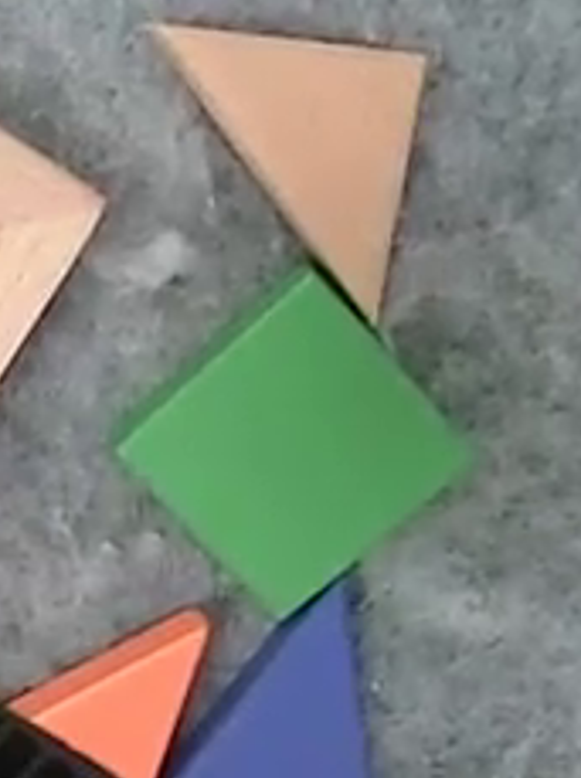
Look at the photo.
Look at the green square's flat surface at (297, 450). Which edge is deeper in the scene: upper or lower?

the lower edge

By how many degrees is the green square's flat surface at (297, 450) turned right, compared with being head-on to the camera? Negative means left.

13

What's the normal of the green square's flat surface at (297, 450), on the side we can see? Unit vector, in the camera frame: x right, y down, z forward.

[0.22, 0.24, -0.95]

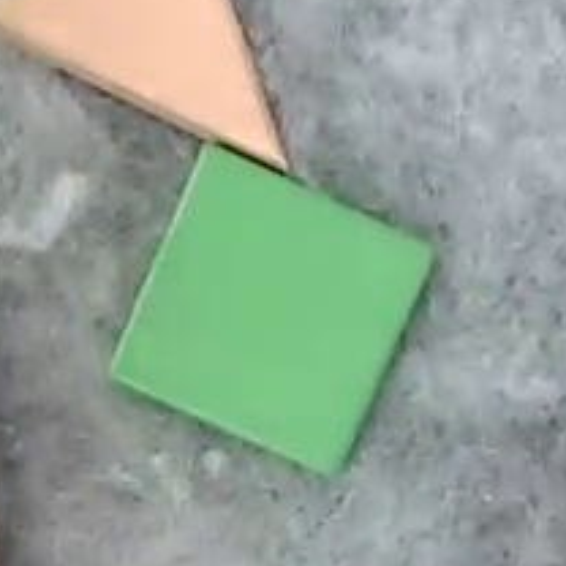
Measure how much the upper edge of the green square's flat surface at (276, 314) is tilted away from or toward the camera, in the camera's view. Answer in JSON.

{"direction": "away", "degrees": 6}

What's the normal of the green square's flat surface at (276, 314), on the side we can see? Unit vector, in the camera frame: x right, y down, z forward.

[-0.05, -0.13, -0.99]

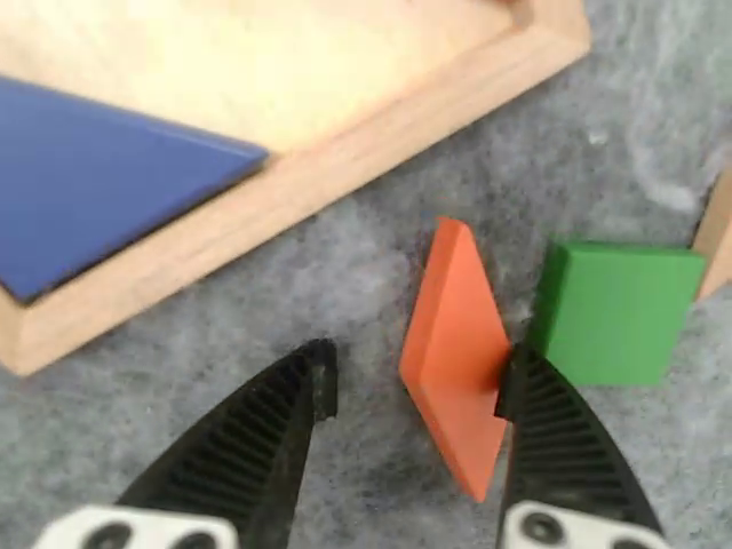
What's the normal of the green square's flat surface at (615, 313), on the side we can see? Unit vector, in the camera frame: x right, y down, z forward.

[0.24, 0.38, -0.89]

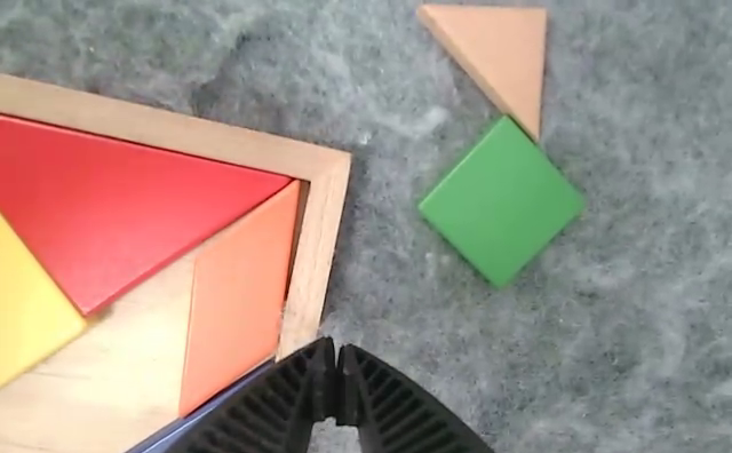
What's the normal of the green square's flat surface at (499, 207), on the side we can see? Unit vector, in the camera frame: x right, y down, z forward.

[0.06, 0.08, -1.00]

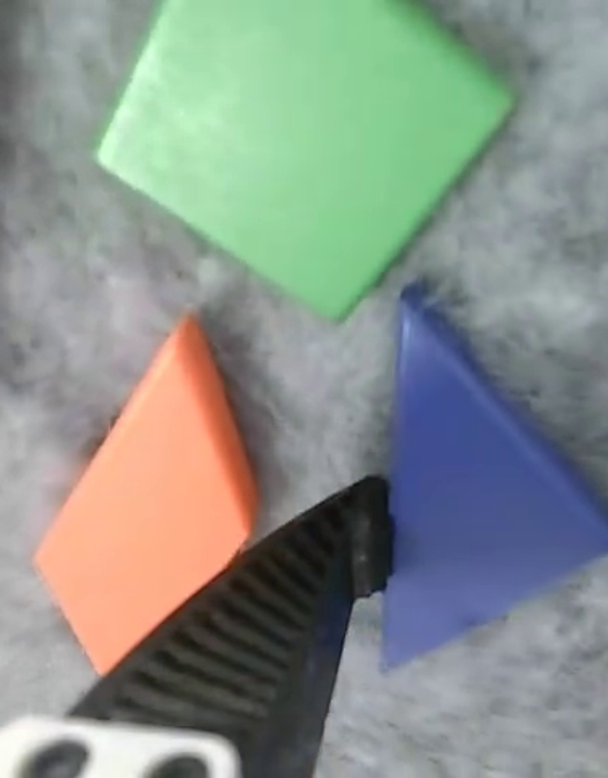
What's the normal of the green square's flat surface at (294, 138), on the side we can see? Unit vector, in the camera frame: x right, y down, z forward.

[-0.20, 0.49, -0.85]

